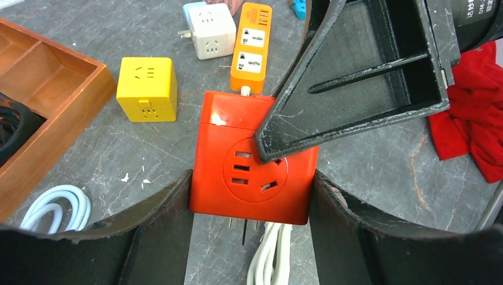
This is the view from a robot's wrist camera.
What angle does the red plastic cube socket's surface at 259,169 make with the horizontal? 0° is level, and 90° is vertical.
29 deg.

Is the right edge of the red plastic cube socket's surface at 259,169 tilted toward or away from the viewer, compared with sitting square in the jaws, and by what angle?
Away from the viewer by 3 deg.

